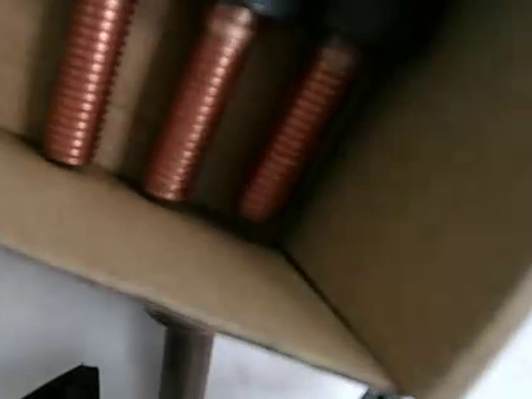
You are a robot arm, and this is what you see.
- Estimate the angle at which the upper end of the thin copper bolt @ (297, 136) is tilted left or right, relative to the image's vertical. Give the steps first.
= Ends: upper (350, 41); lower (250, 220)
Result: right by 29°
